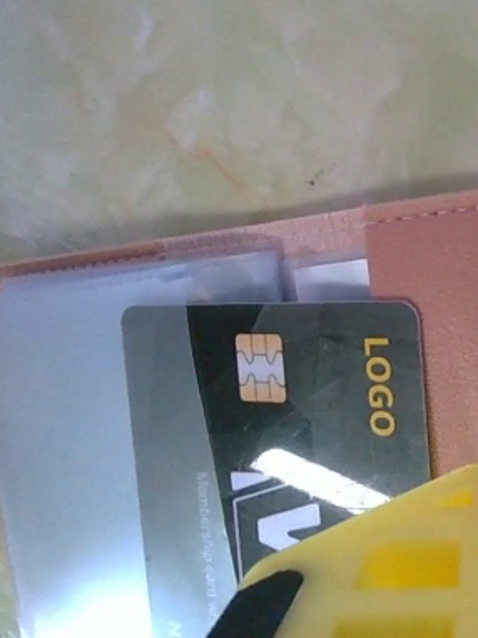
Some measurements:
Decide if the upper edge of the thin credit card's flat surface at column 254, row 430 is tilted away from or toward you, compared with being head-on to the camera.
Toward.
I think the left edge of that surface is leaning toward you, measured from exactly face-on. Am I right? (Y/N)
N
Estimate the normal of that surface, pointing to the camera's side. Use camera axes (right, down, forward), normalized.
[-0.64, 0.13, -0.76]
